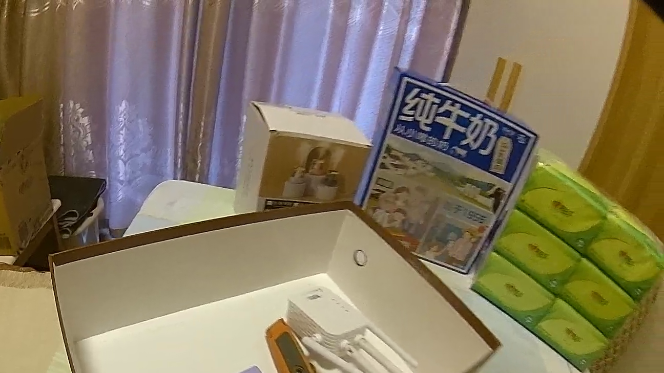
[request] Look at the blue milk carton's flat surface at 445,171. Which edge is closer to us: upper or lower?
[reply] upper
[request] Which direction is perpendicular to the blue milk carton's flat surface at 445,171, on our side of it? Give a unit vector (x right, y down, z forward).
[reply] x=-0.07, y=0.40, z=-0.91
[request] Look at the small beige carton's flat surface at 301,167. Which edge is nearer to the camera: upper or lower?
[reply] upper
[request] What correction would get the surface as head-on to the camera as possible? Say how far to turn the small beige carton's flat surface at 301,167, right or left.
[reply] turn it 16 deg left
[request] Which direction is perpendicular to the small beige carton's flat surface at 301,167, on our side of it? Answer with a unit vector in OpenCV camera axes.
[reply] x=0.31, y=0.47, z=-0.83
